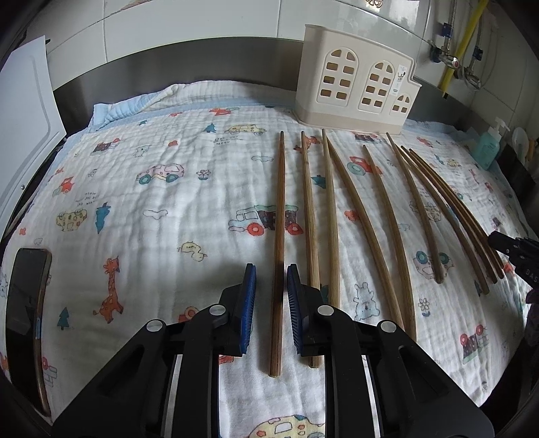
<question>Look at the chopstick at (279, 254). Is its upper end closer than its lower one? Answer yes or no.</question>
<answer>no</answer>
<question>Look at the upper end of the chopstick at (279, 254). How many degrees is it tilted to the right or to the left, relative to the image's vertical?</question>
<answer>2 degrees to the right</answer>
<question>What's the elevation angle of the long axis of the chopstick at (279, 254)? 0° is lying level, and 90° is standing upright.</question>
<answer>1 degree</answer>
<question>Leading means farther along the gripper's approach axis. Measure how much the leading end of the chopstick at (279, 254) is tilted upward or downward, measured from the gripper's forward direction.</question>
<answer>37 degrees upward</answer>
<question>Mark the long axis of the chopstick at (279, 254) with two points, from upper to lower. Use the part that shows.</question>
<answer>(282, 131) and (273, 376)</answer>
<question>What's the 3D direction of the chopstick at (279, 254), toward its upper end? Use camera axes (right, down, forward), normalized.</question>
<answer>x=0.05, y=-0.80, z=0.60</answer>
